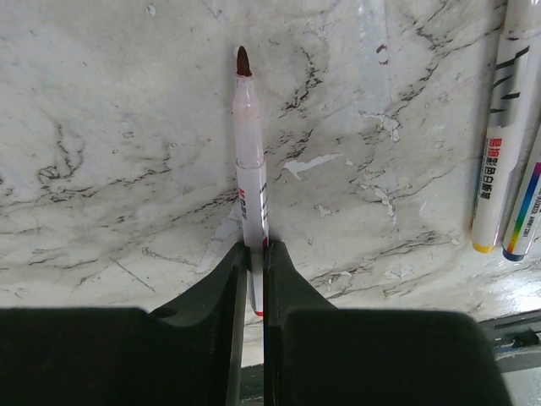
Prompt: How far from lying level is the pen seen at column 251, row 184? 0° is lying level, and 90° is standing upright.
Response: 4 degrees.

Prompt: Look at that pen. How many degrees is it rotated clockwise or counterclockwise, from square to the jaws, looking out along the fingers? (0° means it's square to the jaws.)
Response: 1 degree counterclockwise.

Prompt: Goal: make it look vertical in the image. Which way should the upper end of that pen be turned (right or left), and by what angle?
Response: Turn it 4 degrees right.

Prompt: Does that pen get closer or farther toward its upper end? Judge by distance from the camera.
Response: Closer.

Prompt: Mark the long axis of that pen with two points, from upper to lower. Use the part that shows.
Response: column 243, row 46 and column 260, row 316

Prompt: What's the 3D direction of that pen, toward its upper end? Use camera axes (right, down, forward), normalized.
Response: x=-0.01, y=-0.77, z=-0.64

